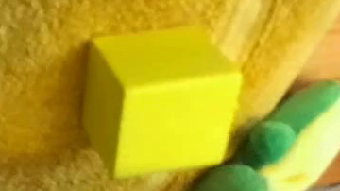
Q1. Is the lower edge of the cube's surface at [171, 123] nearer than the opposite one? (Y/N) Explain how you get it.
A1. Normal (right, down, forward): x=0.42, y=0.49, z=-0.77
Result: N

